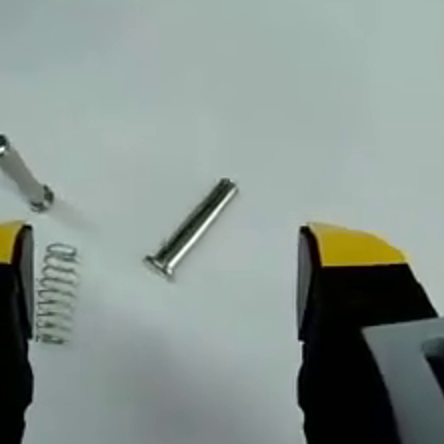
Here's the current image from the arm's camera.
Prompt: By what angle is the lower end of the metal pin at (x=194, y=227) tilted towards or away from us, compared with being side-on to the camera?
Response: towards by 13°

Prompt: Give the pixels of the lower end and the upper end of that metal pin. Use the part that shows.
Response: (x=154, y=271) and (x=232, y=181)

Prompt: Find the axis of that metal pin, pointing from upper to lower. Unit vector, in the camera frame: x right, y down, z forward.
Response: (-0.60, 0.75, -0.27)

